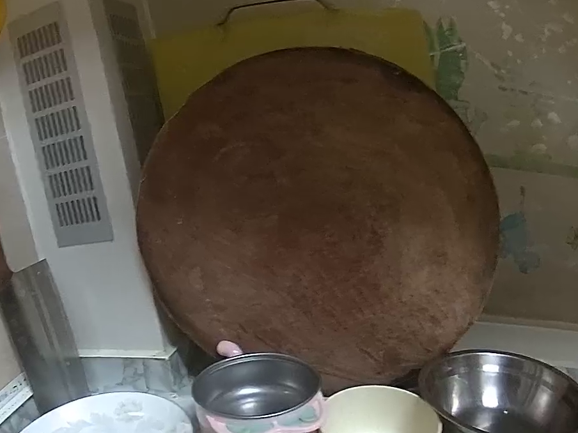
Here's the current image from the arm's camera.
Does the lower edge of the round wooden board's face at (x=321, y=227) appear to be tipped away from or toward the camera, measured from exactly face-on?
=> away
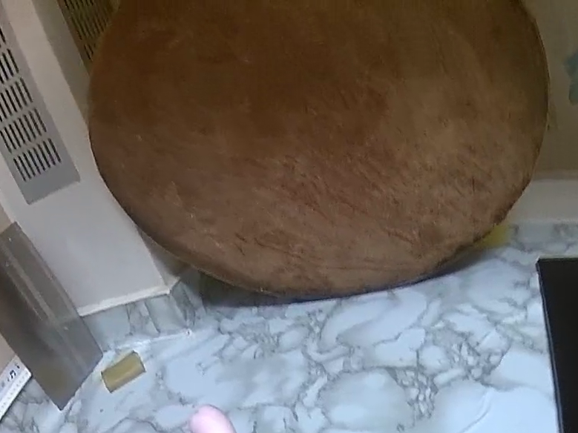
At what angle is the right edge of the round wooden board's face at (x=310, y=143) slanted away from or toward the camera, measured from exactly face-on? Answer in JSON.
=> {"direction": "toward", "degrees": 7}
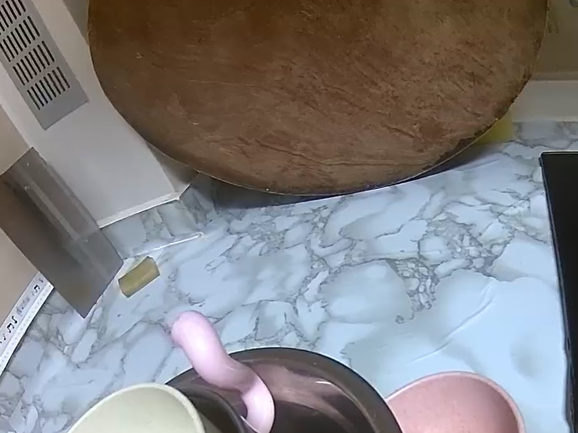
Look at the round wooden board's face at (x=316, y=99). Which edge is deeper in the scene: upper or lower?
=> lower
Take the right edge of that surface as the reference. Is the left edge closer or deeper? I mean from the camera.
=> deeper
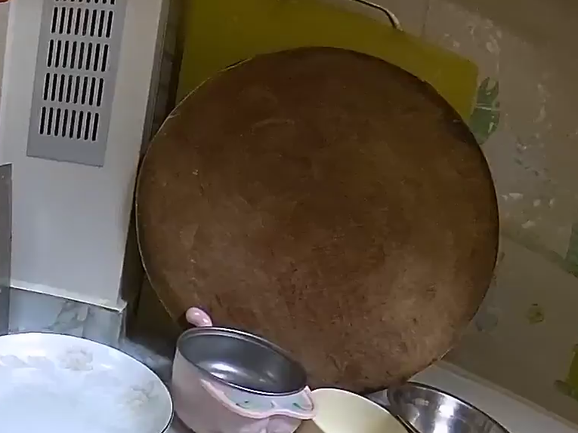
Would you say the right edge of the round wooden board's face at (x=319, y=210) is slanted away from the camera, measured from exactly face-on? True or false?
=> true
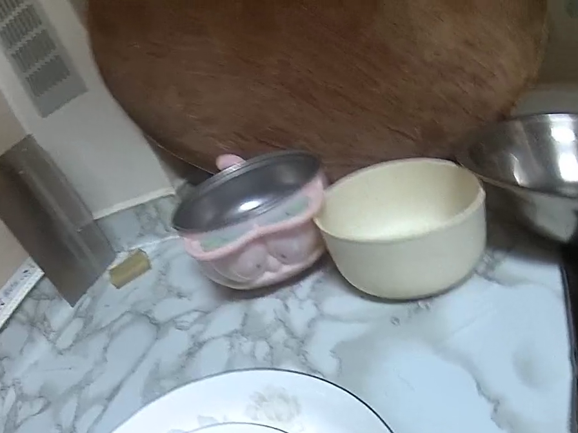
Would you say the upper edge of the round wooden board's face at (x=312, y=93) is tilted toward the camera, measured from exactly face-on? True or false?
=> true
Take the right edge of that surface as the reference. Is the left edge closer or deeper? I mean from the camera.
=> deeper
